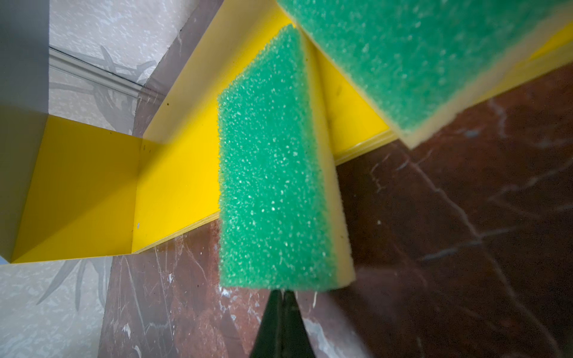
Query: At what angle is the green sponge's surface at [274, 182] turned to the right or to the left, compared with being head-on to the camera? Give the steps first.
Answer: Normal (right, down, forward): (-0.66, -0.16, -0.74)
Result: 45 degrees left
